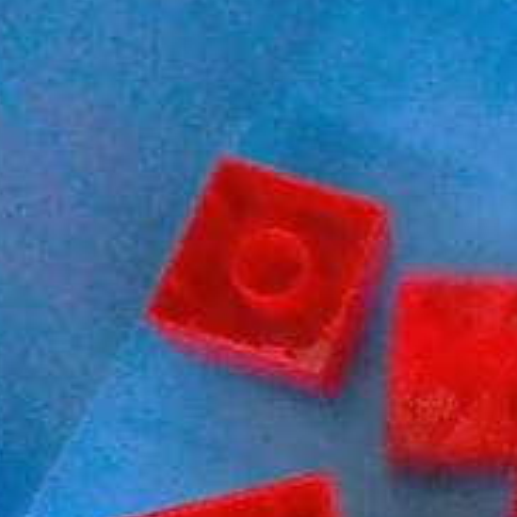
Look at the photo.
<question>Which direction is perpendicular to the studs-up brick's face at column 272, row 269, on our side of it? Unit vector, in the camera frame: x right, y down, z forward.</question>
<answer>x=-0.18, y=-0.29, z=-0.94</answer>
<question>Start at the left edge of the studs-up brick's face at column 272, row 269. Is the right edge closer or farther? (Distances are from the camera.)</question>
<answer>closer</answer>
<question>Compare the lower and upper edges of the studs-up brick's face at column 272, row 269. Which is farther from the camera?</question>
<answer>the upper edge</answer>
